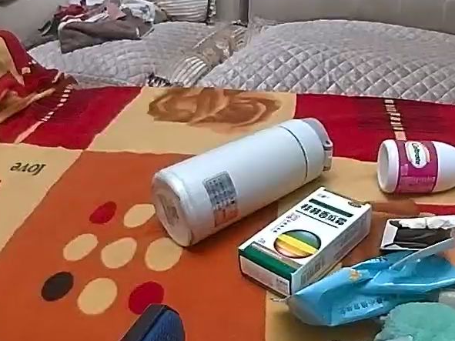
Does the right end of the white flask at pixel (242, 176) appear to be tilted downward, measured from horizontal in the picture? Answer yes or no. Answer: no
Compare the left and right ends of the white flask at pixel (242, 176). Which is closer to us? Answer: left
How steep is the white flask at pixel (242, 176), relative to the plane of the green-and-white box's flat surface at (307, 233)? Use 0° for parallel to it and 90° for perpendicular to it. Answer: 1 deg
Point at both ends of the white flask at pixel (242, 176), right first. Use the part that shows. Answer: (328, 136) and (157, 216)
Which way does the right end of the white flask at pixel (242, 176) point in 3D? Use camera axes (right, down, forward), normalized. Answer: [0.79, -0.35, 0.51]
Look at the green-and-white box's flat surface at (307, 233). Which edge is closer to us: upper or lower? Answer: lower
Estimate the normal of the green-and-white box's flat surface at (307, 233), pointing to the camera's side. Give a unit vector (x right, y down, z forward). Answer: [-0.09, -0.87, -0.49]
